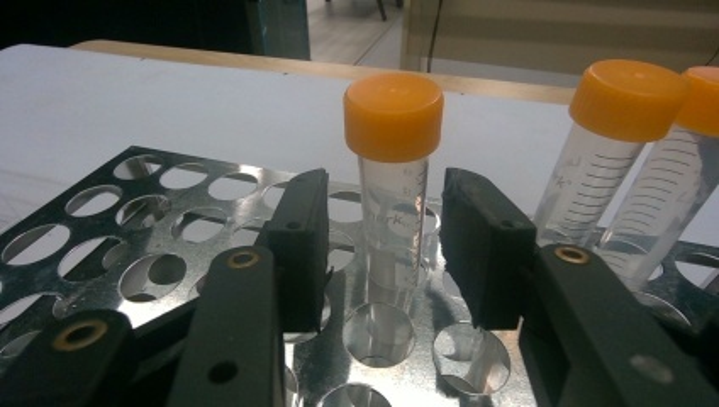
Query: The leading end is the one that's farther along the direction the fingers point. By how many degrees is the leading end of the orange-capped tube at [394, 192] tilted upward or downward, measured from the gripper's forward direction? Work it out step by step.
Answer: Ends: lower [393, 309]; upper [395, 73]
Axis, upper to lower (right, down, forward): [0.06, 0.74, 0.67]
Fingers: [-0.01, -0.31, 0.95]
Result: down by 66 degrees
